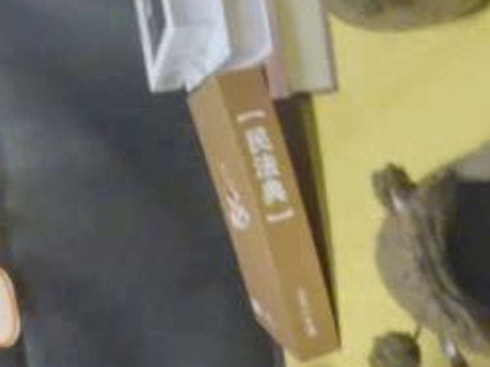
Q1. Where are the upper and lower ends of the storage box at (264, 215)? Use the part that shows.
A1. (220, 73) and (303, 359)

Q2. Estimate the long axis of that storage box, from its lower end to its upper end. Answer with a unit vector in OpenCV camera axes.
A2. x=-0.25, y=-0.97, z=-0.03

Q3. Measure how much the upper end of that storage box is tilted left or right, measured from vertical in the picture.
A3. 16° left

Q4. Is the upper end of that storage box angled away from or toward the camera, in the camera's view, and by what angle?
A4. 6° toward the camera

